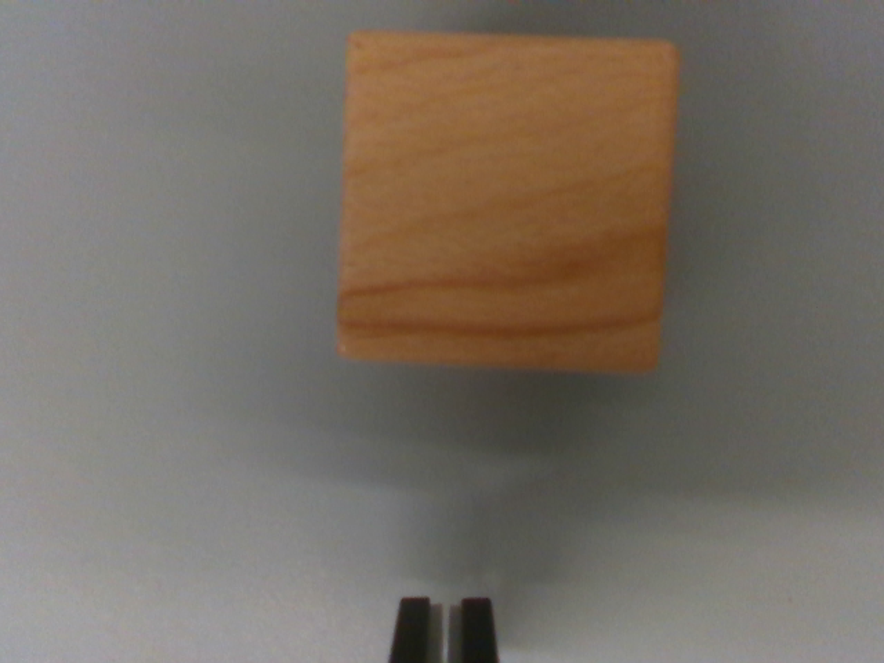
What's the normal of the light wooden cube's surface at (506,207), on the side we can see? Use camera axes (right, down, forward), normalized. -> x=-0.04, y=0.09, z=-1.00
